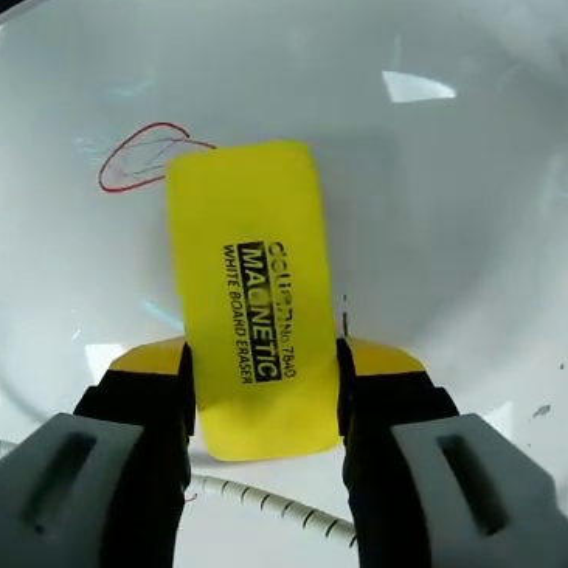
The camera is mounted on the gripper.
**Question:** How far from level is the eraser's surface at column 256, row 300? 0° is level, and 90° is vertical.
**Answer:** 3°

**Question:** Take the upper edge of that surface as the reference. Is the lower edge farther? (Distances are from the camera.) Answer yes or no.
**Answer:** yes

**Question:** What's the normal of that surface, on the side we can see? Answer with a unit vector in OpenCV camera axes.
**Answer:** [0.06, 0.10, -0.99]

